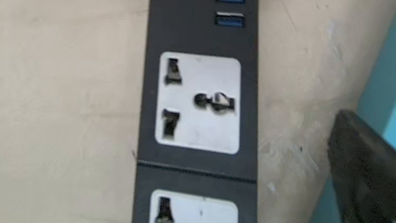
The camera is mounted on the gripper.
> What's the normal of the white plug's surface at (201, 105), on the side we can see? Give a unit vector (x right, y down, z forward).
(-0.08, 0.17, -0.98)
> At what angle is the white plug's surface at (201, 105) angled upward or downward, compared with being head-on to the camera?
downward by 9 degrees
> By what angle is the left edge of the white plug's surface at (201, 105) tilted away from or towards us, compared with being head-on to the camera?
away from us by 4 degrees
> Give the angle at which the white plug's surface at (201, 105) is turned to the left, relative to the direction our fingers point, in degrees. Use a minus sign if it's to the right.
14
